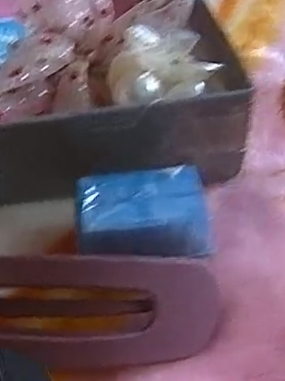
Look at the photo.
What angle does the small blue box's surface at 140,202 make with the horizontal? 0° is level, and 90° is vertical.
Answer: 2°
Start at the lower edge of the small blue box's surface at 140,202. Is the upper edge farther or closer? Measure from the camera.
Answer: Farther
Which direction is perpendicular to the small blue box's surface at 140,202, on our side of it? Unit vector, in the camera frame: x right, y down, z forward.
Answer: (0.02, -0.74, -0.68)
